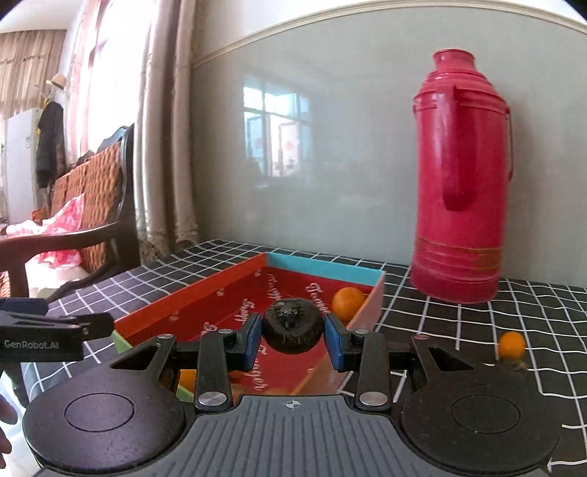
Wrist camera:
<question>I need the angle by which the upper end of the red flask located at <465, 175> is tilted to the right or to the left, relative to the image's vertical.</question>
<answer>1° right.</answer>
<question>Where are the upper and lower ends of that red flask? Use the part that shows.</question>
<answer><455, 49> and <449, 301></answer>
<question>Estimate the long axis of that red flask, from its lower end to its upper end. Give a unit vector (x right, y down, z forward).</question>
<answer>(-0.06, -0.96, -0.29)</answer>
